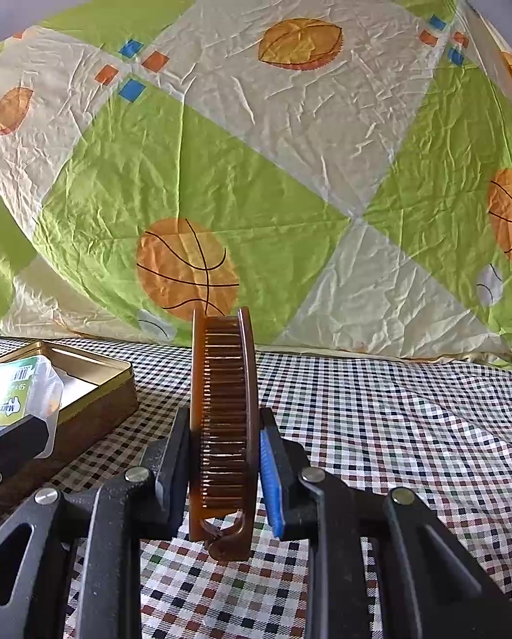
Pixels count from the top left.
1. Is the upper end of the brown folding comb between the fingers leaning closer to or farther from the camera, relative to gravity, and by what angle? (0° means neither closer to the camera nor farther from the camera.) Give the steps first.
Ends: upper (x=228, y=306); lower (x=218, y=561)
Axis, lower to upper (right, down, forward): [0.00, -0.92, 0.39]
Up: [0.02, -0.96, -0.28]
Result: farther from the camera by 39 degrees
